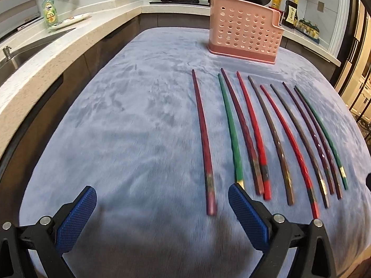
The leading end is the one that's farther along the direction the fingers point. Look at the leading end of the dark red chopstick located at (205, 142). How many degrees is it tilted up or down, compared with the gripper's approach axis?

37° up

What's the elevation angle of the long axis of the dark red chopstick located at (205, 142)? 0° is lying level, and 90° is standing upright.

1°

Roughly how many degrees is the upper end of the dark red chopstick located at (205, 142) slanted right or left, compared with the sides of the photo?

7° left

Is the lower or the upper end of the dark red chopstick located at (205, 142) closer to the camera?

Lower

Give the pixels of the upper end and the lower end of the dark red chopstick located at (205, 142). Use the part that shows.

(192, 69) and (211, 216)

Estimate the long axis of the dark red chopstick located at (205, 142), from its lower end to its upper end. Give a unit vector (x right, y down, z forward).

[-0.03, -0.79, 0.61]

